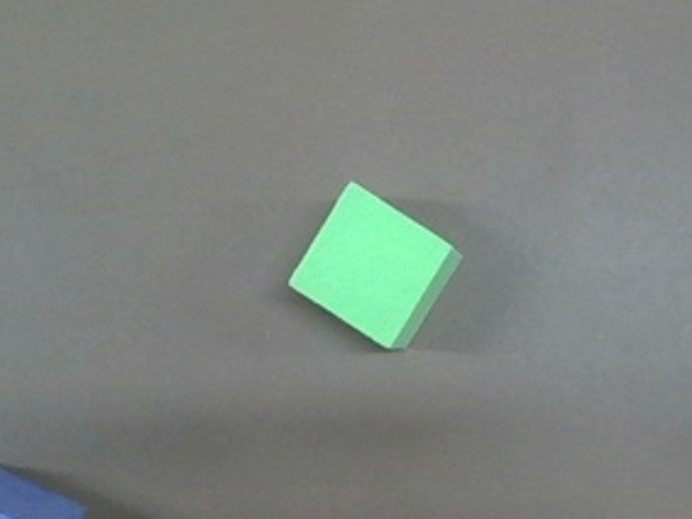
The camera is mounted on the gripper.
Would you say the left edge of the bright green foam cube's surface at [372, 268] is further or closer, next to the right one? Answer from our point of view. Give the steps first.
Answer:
Normal (right, down, forward): [-0.19, -0.04, -0.98]
Result: Further
